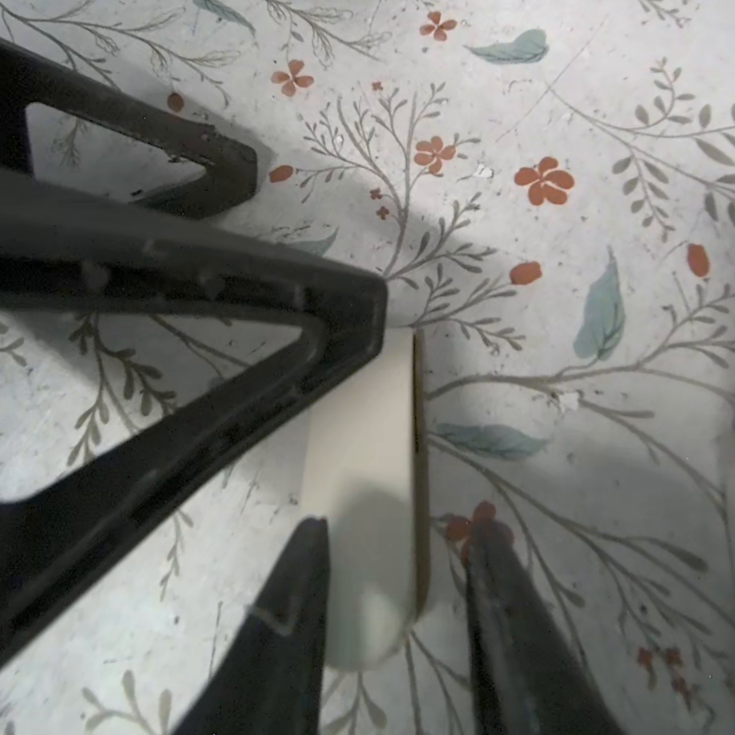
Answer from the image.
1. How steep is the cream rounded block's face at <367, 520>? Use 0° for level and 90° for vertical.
11 degrees.
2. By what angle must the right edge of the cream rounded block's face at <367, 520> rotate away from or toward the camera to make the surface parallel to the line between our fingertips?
Turn it away from the camera by 1 degree.
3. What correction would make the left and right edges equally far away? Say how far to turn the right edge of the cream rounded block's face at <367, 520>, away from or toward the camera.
Turn it away from the camera by 3 degrees.
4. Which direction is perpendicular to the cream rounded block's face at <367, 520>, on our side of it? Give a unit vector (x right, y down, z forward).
x=-0.06, y=-0.36, z=-0.93
